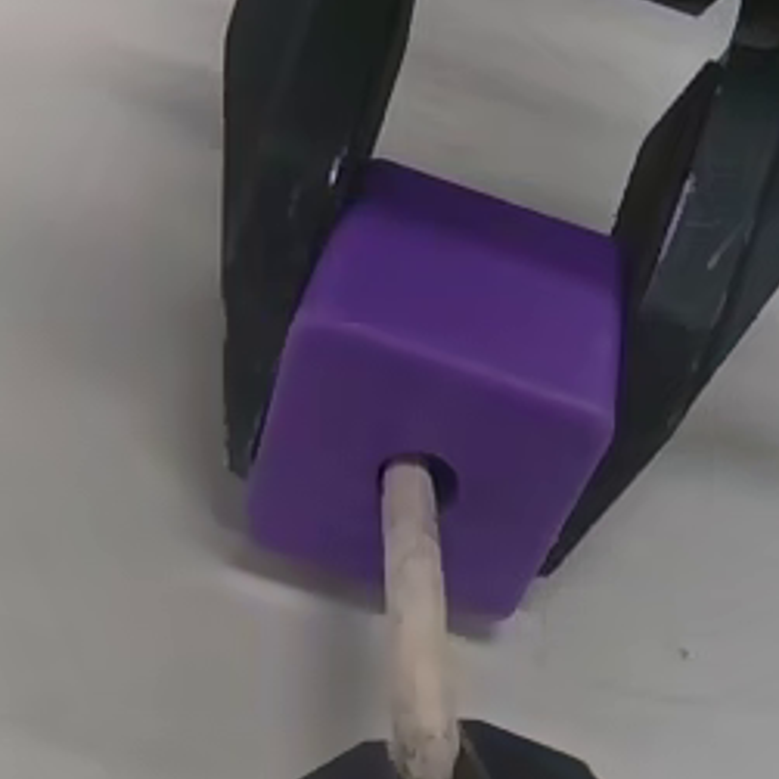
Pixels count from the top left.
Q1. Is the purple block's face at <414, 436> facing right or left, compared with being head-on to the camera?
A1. Left

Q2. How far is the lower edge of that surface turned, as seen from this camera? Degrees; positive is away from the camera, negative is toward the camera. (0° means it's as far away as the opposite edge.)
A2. 34

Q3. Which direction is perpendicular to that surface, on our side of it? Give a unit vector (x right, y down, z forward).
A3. [-0.17, 0.53, -0.83]

